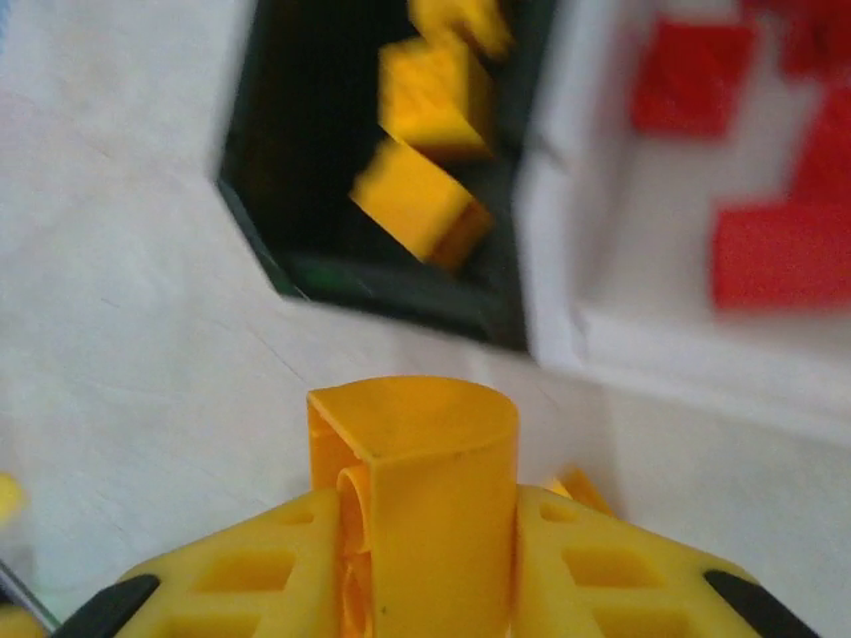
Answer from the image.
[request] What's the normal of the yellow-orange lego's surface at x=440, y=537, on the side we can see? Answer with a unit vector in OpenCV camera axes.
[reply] [0.31, 0.10, -0.95]
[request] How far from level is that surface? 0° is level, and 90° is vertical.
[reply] 46°
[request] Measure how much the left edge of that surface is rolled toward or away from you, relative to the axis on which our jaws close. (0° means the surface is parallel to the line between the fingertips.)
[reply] 18° toward
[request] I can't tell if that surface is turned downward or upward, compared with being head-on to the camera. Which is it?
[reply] down
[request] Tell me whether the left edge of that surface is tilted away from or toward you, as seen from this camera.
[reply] toward
